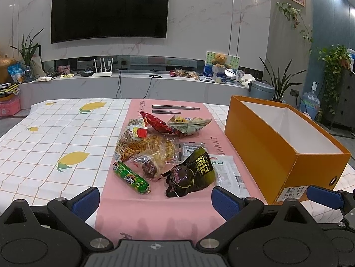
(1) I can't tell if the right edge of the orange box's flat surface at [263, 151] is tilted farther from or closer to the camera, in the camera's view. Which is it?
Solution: Closer to the camera
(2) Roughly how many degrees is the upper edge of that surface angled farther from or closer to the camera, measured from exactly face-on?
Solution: 0°
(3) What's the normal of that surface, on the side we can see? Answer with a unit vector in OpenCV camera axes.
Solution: (-0.99, -0.02, -0.17)
